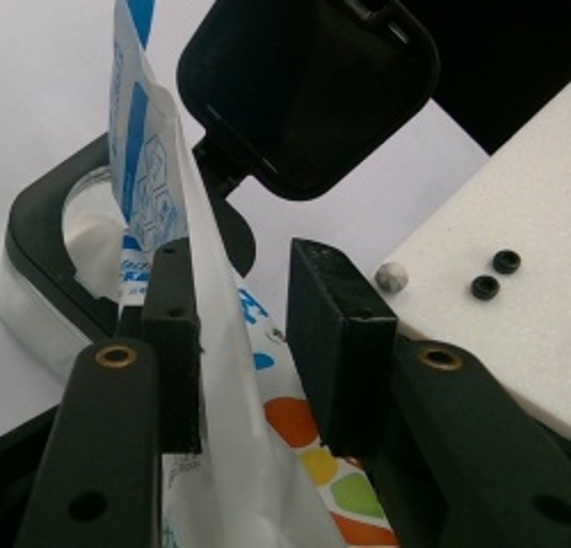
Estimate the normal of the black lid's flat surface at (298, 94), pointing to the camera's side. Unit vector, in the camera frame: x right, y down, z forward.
(-0.33, 0.49, -0.81)
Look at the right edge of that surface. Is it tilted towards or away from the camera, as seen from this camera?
Towards.
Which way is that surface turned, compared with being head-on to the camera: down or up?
Down.
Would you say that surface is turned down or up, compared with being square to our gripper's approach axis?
Down.
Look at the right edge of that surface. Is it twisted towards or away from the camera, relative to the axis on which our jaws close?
Towards.
